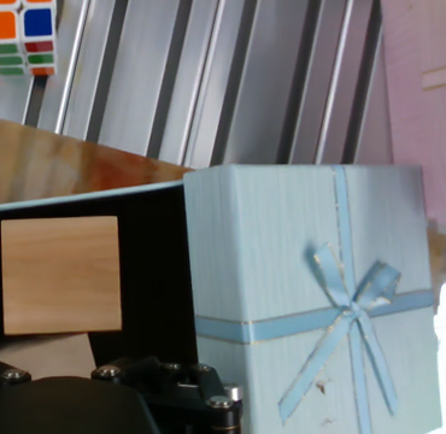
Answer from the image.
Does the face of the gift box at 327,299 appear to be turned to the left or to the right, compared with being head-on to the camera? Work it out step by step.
Normal (right, down, forward): x=0.68, y=-0.08, z=-0.73
Result: Right.

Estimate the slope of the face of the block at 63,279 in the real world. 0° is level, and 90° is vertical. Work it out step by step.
Normal (right, down, forward): x=0.27, y=-0.03, z=-0.96
Up: x=0.29, y=-0.05, z=-0.96
Result: 1°.

